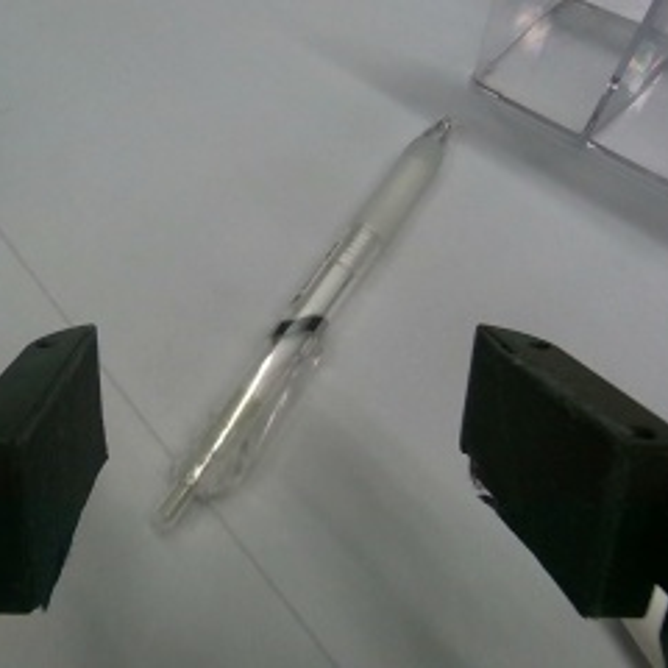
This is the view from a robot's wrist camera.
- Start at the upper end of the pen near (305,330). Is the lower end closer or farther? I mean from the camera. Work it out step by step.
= Ends: lower (173,532); upper (444,117)
Axis, upper to lower (right, down, forward): (-0.49, 0.79, -0.38)
Result: closer
